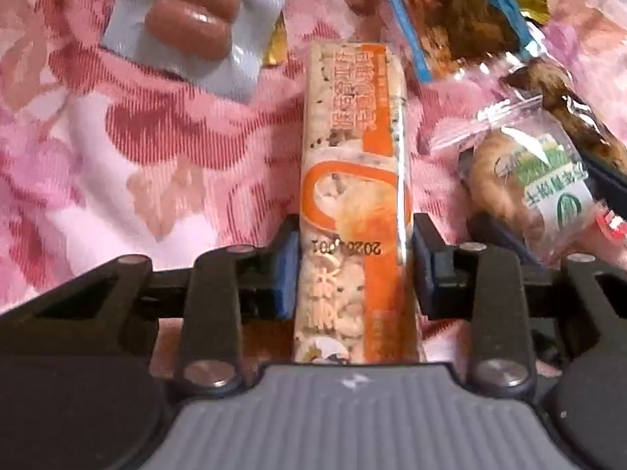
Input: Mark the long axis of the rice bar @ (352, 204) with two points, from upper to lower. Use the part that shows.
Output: (353, 42) and (352, 364)
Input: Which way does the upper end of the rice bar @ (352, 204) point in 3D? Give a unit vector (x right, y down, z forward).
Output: x=0.04, y=-0.92, z=0.39
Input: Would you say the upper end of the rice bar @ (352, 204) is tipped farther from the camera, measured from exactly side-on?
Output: yep
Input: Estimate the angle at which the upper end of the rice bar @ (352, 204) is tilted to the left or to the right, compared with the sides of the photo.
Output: 0°
